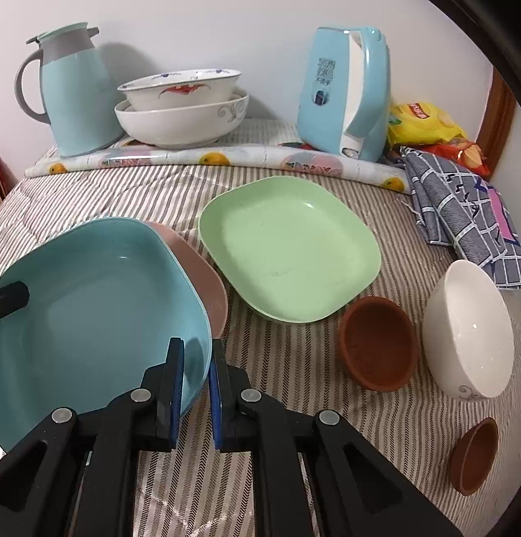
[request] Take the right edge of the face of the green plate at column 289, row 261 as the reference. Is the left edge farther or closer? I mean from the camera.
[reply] Closer.
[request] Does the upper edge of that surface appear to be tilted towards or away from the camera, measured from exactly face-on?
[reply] Away.
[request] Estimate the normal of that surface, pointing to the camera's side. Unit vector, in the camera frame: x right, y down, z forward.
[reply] x=0.12, y=-0.58, z=-0.81
